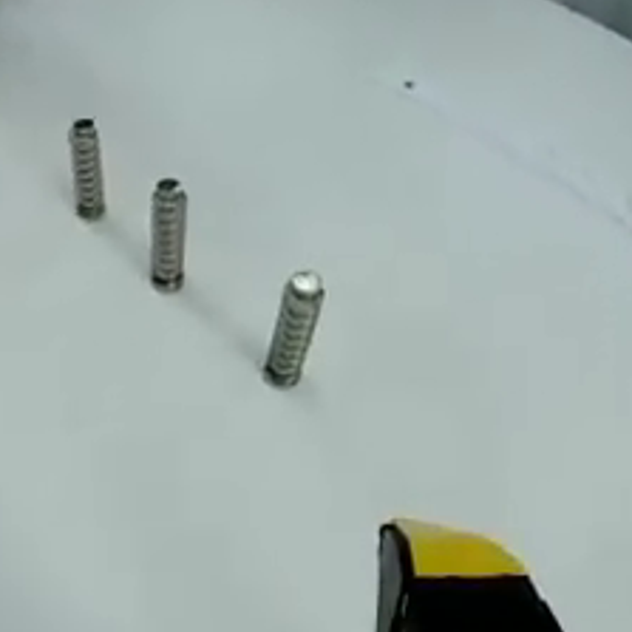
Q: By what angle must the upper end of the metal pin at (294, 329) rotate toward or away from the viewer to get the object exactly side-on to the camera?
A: turn it 48 deg away from the viewer
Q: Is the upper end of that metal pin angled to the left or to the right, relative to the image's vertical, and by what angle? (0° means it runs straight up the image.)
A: 16 deg right
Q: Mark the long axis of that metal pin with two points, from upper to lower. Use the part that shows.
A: (310, 271) and (278, 386)
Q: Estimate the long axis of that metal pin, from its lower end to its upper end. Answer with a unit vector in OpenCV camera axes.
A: (0.21, -0.67, -0.71)
